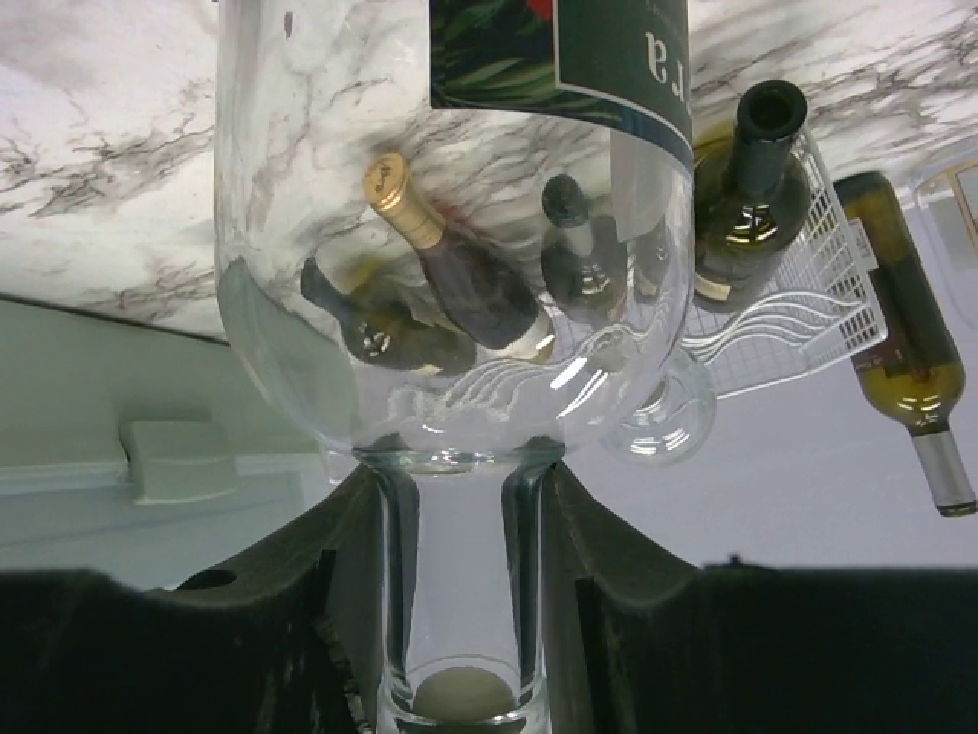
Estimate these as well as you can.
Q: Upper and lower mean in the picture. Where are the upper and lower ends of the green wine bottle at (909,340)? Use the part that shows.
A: (871,170) and (948,516)
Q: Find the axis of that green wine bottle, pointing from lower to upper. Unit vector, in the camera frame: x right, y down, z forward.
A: [-0.19, -0.98, 0.05]
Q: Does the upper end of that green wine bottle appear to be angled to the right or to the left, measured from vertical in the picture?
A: Left.
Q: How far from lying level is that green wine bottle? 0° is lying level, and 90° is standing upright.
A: 82°.
